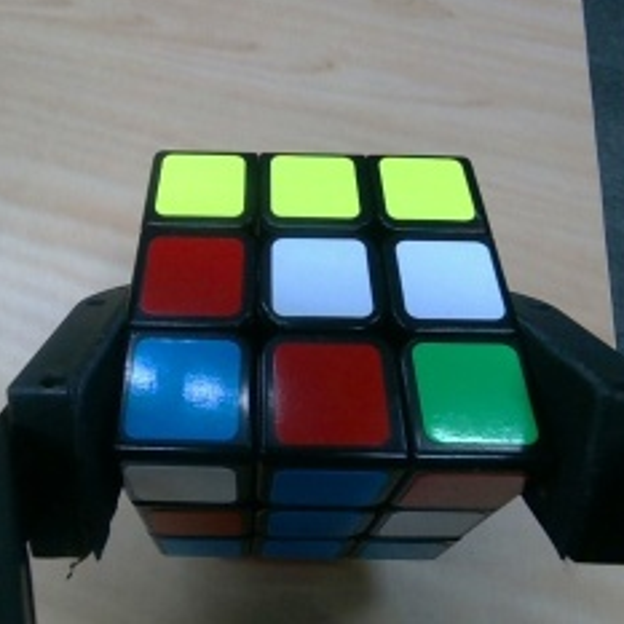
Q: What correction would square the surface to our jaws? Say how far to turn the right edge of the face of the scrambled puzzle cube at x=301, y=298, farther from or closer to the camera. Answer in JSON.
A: {"turn": "none", "degrees": 0}
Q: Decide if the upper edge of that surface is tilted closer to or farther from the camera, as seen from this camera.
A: Farther
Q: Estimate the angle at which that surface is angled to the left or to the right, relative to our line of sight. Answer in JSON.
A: {"direction": "right", "degrees": 5}
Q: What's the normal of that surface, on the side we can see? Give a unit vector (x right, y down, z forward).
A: [0.10, -0.52, -0.85]
